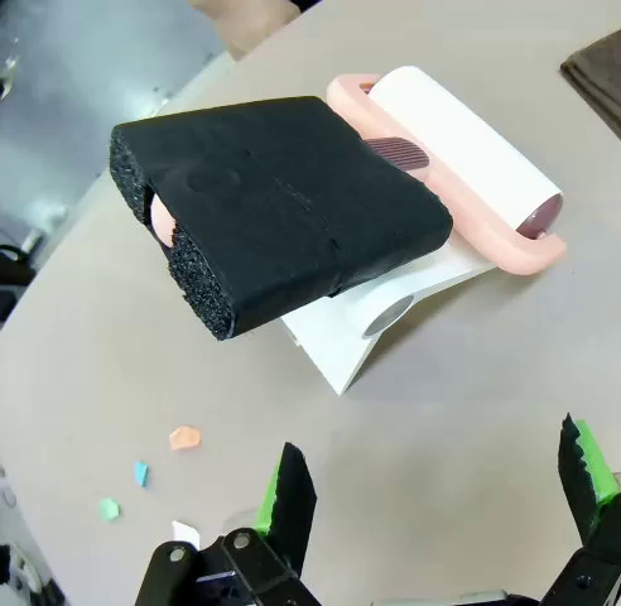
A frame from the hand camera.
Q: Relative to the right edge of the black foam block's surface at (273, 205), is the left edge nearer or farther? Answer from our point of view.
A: nearer
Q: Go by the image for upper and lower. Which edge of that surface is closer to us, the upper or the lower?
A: the lower edge
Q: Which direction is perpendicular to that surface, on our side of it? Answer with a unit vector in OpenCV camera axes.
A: (0.27, -0.60, -0.75)
